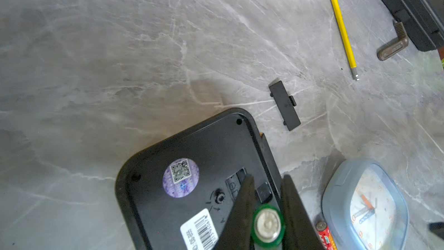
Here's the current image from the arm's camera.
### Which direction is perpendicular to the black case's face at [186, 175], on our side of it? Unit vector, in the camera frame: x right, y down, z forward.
(0.29, -0.01, -0.96)

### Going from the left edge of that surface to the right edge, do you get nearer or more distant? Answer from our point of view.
more distant

